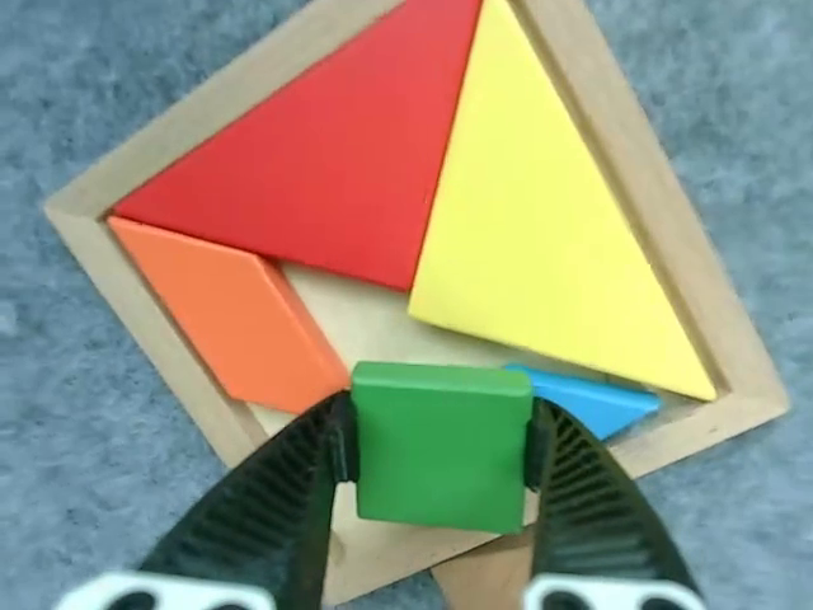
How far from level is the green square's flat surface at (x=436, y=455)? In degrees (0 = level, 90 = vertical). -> 3 degrees
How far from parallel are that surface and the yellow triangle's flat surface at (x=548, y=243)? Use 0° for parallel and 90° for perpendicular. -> 3 degrees
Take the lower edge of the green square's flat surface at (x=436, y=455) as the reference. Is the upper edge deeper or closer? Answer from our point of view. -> Closer
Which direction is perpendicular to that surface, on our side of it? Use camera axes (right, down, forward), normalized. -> [-0.16, 0.29, -0.94]
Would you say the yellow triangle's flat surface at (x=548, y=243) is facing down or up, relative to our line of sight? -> Down
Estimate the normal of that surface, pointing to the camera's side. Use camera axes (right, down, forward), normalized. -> [-0.13, 0.25, -0.96]
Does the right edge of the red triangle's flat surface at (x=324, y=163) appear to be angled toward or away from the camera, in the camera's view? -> Toward the camera
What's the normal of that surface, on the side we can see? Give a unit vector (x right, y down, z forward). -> [-0.16, 0.23, -0.96]
